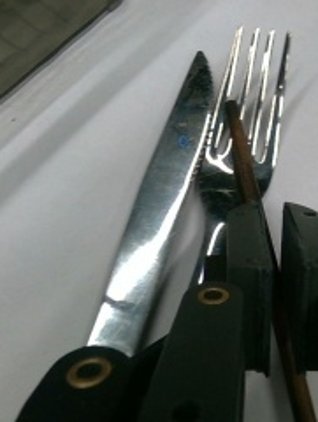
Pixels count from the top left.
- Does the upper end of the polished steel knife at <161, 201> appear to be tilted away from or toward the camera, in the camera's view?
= Away from the camera
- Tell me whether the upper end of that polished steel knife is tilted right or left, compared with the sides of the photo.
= Right
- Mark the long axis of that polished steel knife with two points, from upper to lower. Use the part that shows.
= <211, 56> and <110, 350>
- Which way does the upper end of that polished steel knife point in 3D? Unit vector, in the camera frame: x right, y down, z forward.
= (0.30, -0.89, 0.35)
